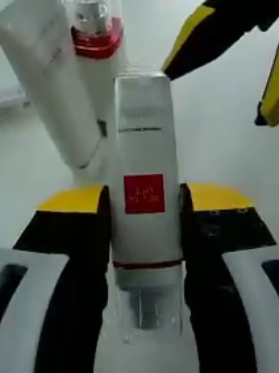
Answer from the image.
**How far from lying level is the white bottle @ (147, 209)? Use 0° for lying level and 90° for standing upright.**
25°.

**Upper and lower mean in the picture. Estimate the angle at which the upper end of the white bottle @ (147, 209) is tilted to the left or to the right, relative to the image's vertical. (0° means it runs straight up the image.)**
2° to the left.

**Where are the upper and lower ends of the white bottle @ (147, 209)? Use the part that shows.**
(143, 73) and (150, 340)

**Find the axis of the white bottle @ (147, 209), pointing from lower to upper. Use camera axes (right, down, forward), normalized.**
(-0.02, -1.00, -0.05)

